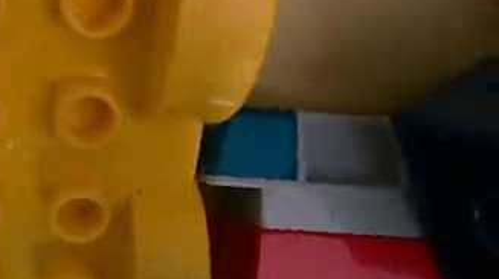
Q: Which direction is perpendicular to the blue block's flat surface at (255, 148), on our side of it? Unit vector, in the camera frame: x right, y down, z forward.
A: (0.33, -0.21, -0.92)
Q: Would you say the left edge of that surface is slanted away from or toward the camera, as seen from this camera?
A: toward
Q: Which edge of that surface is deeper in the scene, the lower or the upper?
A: upper
